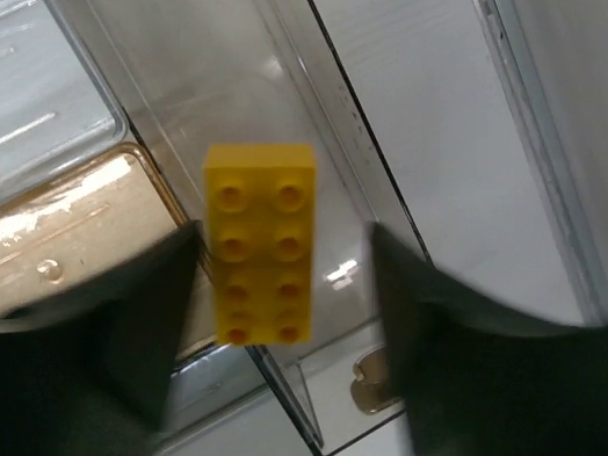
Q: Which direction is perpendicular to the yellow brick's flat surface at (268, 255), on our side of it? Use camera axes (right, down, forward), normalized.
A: (0.07, 0.44, -0.90)
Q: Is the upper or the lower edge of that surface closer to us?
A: the upper edge
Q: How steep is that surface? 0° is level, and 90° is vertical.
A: 11 deg
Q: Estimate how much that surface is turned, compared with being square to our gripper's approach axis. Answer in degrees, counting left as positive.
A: -5
